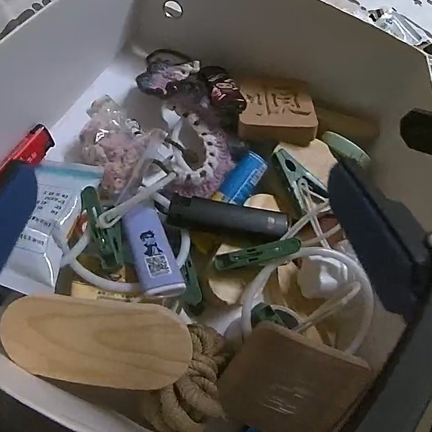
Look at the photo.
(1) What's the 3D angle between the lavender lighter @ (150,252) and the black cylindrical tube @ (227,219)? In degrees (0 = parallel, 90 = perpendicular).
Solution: 61°
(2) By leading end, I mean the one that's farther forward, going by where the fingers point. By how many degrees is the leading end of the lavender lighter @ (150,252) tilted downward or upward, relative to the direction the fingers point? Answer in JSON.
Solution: {"direction": "up", "degrees": 10}
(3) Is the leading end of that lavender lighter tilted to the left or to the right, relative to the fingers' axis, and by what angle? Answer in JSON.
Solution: {"direction": "left", "degrees": 18}
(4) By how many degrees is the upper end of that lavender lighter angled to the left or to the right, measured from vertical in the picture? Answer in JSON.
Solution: {"direction": "left", "degrees": 20}
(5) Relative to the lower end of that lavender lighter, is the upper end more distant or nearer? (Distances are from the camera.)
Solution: More distant
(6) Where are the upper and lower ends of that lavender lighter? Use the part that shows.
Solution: (134,206) and (167,298)
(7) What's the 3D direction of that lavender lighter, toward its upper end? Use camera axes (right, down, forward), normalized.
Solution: [-0.39, -0.72, 0.58]
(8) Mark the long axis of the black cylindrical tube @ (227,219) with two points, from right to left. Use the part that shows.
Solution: (289,228) and (165,207)
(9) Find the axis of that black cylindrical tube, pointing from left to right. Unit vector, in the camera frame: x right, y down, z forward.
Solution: [0.98, 0.19, 0.06]
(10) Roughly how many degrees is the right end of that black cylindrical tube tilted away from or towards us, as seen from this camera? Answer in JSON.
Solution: {"direction": "away", "degrees": 5}
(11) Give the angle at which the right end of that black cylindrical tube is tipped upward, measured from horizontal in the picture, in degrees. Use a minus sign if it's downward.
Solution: -10
